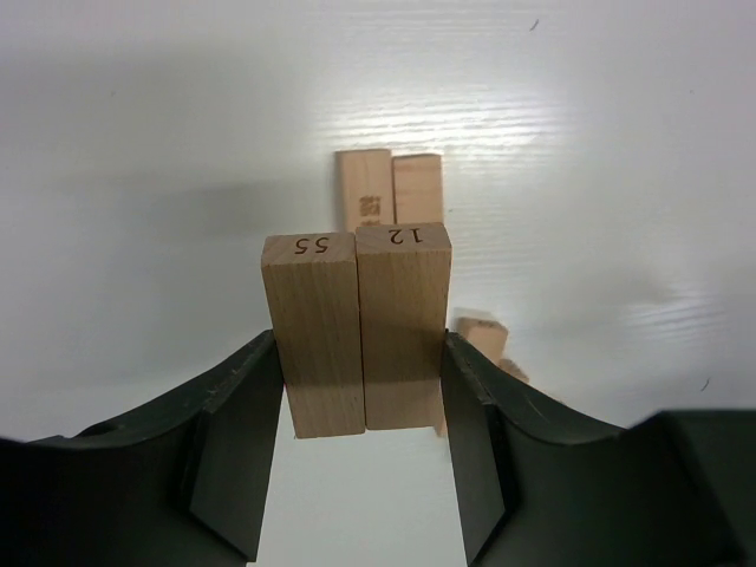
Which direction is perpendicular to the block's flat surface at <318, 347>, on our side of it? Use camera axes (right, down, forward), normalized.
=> (0.03, 0.54, -0.84)
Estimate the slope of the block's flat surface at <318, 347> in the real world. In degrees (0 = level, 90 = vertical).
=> 16°
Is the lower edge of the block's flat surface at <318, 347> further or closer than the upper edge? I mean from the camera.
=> further
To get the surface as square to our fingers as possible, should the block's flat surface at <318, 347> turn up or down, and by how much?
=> turn it 17° down
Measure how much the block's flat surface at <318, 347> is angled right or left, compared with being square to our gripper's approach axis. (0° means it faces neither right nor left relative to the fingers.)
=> 2° right
